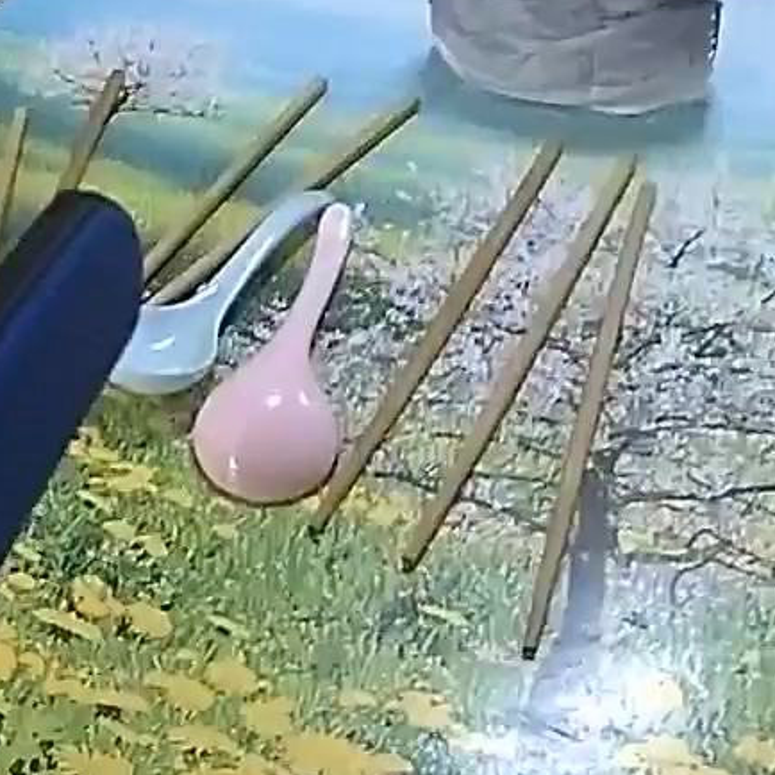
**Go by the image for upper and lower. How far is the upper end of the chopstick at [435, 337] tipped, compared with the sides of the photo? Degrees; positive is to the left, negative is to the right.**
-32

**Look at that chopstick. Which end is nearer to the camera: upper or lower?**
Lower.

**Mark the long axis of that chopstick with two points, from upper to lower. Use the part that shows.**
[555, 142] and [313, 528]

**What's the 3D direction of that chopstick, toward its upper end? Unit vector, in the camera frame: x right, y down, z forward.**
(0.44, -0.69, 0.58)

